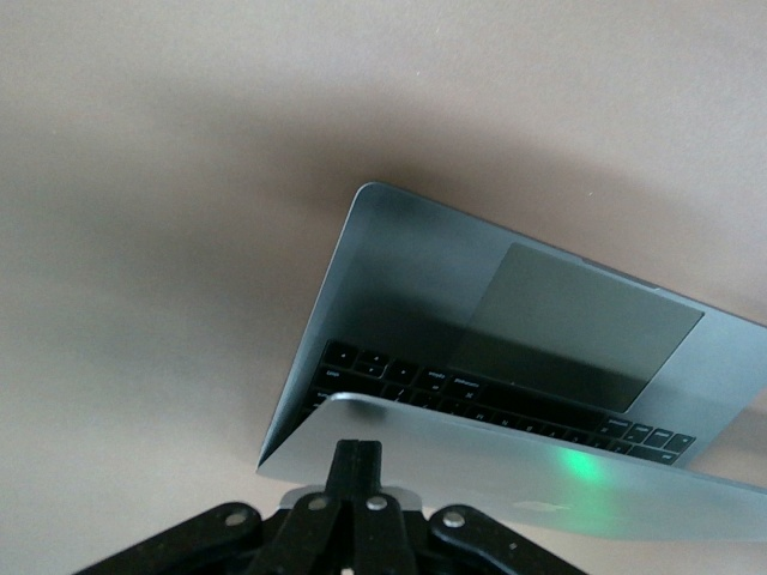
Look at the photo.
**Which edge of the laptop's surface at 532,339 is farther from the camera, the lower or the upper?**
Lower

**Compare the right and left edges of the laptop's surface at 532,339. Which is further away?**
Right

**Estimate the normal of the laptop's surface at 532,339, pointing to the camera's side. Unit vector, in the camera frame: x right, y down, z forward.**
[0.09, 0.47, -0.88]

